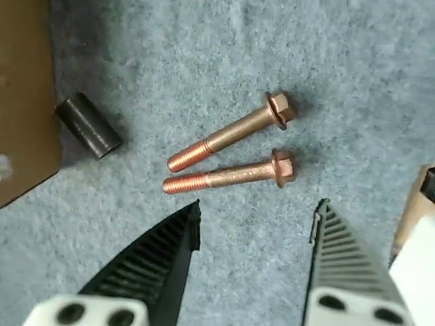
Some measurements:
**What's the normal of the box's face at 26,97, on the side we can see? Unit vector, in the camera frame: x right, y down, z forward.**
x=0.99, y=0.12, z=-0.05

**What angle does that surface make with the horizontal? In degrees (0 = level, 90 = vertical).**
85 degrees.

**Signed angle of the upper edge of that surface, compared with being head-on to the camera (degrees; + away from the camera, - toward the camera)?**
-6

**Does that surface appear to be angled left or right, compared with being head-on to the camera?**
Right.

